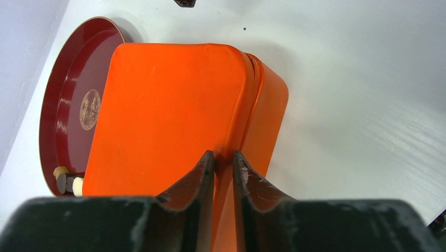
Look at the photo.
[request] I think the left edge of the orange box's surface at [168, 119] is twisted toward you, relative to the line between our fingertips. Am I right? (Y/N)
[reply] N
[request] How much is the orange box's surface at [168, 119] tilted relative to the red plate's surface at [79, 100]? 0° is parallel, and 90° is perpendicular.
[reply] 2°
